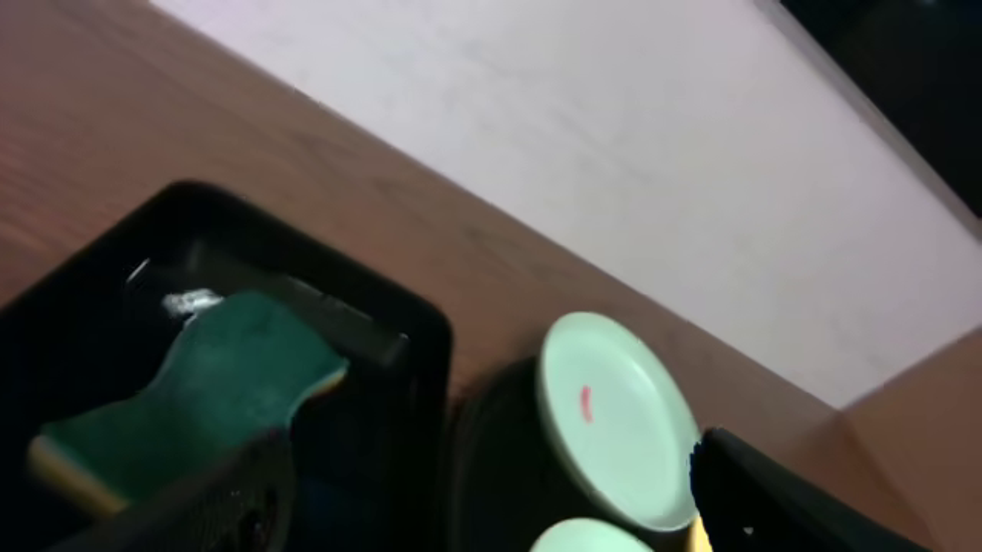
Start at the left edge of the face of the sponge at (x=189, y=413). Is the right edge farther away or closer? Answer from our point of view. farther away
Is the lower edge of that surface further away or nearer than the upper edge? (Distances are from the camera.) nearer
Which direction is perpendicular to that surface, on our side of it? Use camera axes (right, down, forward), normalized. [0.57, -0.63, -0.52]
